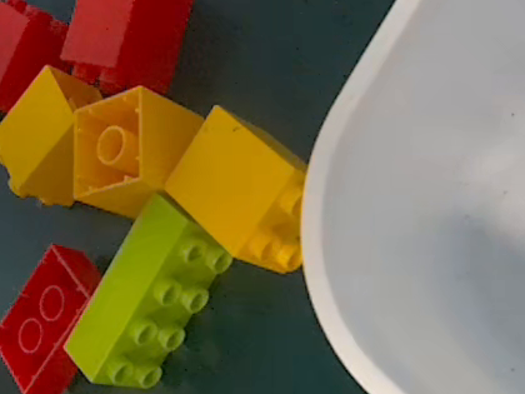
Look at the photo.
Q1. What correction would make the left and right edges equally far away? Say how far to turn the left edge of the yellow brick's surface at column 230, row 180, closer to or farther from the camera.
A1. turn it 31 degrees closer to the camera

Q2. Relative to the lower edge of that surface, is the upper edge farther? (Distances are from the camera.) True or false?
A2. true

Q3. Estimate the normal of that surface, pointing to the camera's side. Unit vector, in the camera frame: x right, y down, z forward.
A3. x=-0.48, y=-0.19, z=-0.86

